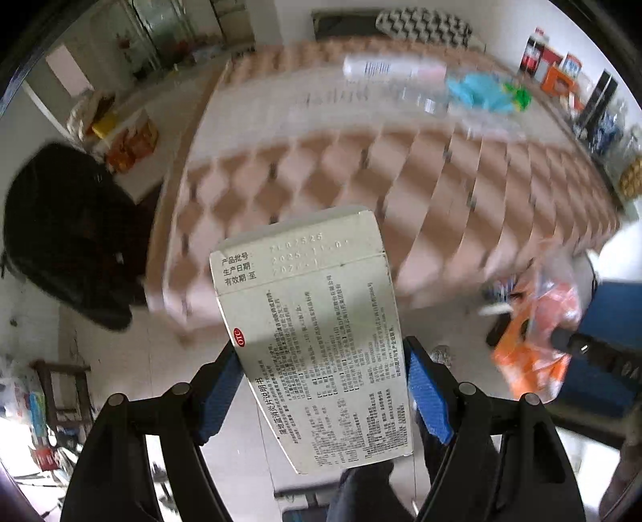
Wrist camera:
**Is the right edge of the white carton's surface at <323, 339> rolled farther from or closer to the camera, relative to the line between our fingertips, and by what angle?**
0°

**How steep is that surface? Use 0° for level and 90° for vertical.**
29°

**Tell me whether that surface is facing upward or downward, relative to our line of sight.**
down

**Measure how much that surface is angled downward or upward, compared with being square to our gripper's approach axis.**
up by 6°

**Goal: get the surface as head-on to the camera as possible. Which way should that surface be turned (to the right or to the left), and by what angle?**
turn it left by 1°

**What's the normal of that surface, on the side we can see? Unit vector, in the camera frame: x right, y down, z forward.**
x=0.00, y=0.11, z=-0.99

